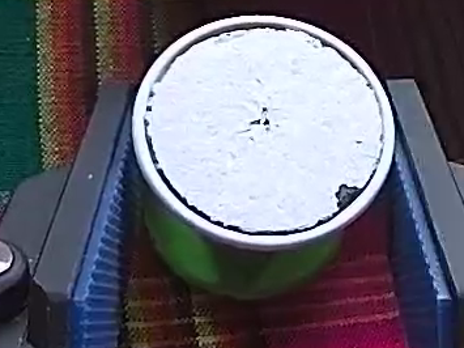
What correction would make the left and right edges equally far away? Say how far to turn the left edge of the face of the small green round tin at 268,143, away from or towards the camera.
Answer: turn it 6 degrees away from the camera
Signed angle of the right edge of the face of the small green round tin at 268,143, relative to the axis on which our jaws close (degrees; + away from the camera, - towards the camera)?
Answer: 4
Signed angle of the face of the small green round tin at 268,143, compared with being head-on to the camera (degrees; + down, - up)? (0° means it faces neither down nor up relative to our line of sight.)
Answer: -24
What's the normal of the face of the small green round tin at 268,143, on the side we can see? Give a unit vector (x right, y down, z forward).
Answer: x=0.05, y=-0.37, z=-0.93
